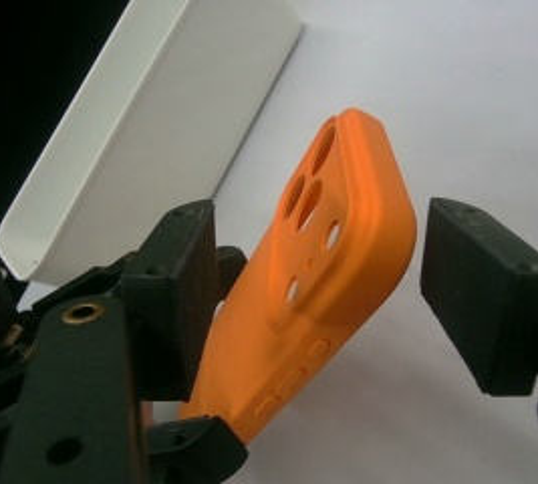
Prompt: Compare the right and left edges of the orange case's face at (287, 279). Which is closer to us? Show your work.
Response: Normal (right, down, forward): [-0.91, -0.36, -0.23]
Result: right

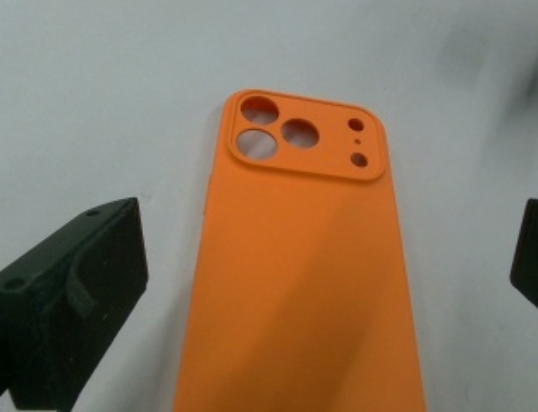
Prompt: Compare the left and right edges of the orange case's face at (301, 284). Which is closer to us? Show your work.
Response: Normal (right, down, forward): [0.13, -0.51, -0.85]
Result: left

